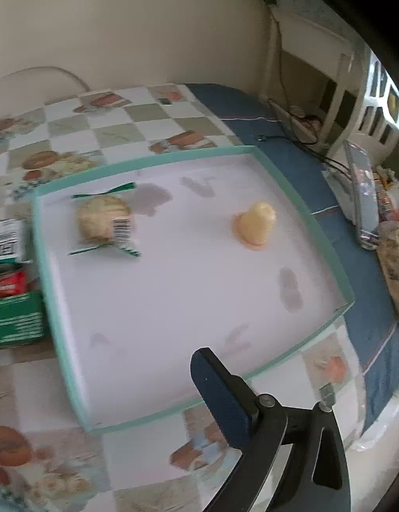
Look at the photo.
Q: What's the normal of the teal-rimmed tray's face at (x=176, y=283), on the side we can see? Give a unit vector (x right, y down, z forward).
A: [0.27, -0.48, -0.84]
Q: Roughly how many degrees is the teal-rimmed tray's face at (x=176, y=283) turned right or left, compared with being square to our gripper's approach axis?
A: Left by 11 degrees.
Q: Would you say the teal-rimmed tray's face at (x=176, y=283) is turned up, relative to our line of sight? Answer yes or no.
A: Yes.
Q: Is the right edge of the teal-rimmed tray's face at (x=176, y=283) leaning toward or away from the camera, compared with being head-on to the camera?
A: Away from the camera.
